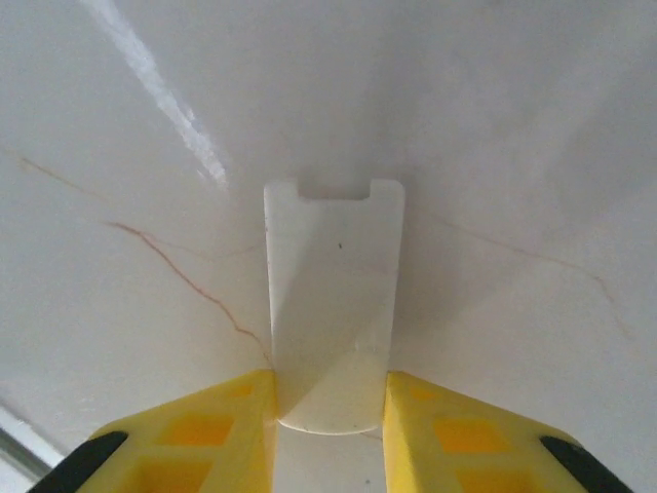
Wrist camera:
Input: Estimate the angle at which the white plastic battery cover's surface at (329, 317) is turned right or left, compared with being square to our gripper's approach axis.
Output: right by 1 degree
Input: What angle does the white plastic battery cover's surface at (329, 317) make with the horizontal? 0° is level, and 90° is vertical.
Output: 4 degrees
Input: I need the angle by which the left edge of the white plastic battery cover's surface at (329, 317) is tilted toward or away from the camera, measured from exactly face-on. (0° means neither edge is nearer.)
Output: 0 degrees
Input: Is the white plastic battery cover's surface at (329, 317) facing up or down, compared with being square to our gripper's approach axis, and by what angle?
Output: up by 6 degrees
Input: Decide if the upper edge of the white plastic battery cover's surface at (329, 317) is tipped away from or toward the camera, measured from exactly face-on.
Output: toward
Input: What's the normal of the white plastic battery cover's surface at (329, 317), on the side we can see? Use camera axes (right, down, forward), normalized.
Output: x=0.01, y=0.35, z=-0.94
